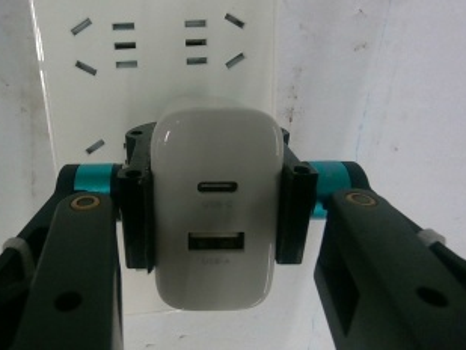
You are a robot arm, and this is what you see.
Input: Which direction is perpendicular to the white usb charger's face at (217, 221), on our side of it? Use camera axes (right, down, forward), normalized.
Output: [0.20, 0.26, -0.95]
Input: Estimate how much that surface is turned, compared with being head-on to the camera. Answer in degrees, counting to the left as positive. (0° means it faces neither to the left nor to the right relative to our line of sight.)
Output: -9
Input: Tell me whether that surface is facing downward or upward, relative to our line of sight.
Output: Downward.
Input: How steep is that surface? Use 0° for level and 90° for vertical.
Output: 5°.
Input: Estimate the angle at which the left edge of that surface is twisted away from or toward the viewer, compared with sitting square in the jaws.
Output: Toward the viewer by 2°.
